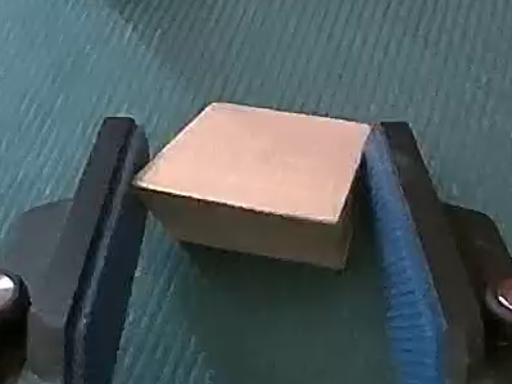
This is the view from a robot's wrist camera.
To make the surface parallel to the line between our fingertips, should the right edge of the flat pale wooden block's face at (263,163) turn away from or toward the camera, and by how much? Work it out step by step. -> Normal (right, down, forward): (-0.02, -0.74, -0.67)
Line between the fingertips: (1.00, 0.00, 0.01)
Result: turn it away from the camera by 2 degrees
